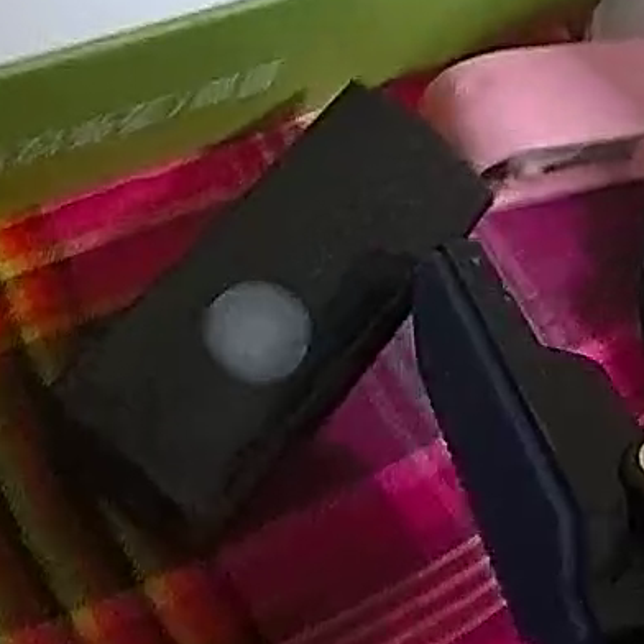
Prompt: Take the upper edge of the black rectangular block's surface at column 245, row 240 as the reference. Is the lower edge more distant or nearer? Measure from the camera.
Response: Nearer

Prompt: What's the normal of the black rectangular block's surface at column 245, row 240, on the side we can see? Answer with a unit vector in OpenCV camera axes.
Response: (0.27, -0.35, -0.90)

